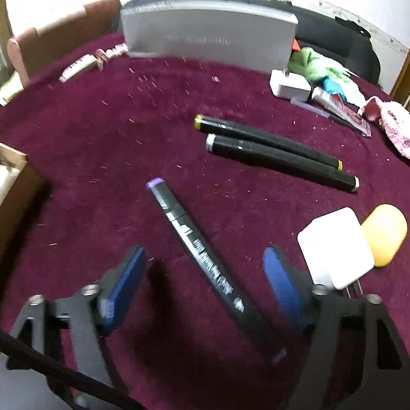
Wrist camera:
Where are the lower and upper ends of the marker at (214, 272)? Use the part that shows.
(281, 359) and (153, 179)
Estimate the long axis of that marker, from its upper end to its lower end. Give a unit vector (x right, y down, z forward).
[0.55, 0.74, -0.38]
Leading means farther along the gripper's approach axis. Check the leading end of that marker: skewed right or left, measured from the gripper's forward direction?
Left.
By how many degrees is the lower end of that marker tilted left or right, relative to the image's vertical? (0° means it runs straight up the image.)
Right by 35 degrees.
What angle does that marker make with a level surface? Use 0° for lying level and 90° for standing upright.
0 degrees.
